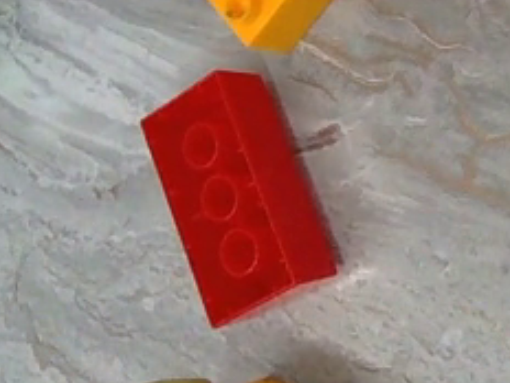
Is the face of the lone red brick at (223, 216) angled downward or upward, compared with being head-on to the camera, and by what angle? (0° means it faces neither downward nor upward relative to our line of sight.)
4 degrees downward
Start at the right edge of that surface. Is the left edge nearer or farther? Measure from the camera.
Farther
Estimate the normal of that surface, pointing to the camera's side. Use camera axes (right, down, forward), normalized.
[-0.63, 0.02, -0.78]
